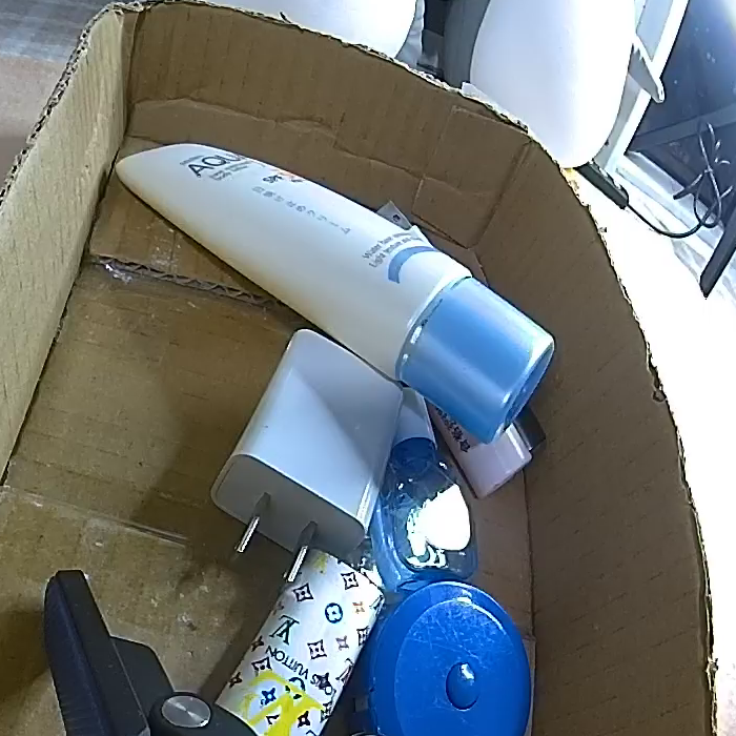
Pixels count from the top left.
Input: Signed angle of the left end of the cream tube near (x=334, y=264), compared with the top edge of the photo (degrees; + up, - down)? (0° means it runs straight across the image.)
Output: 32
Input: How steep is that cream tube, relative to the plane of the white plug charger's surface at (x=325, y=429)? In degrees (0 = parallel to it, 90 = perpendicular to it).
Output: 12°
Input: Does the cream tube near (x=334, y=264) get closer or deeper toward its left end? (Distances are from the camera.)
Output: deeper
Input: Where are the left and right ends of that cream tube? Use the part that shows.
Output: (x=122, y=150) and (x=527, y=405)
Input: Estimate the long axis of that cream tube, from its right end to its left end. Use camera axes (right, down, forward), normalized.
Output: (-0.78, -0.54, 0.31)
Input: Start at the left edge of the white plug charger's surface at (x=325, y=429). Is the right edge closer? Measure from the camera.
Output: no
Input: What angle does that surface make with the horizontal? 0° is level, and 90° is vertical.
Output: 1°
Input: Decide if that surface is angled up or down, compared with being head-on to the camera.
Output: up
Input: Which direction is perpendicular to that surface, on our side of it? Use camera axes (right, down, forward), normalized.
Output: (0.45, -0.63, -0.63)
